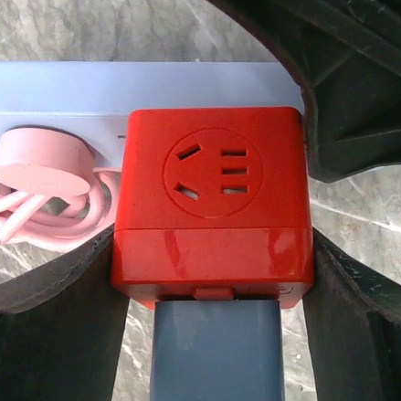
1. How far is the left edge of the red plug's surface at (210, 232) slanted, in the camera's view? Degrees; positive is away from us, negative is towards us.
5
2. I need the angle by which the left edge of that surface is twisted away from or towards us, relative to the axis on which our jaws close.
1 deg away
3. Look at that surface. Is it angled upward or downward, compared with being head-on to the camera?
up
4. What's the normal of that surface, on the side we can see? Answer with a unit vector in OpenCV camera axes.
x=-0.11, y=-0.30, z=-0.95
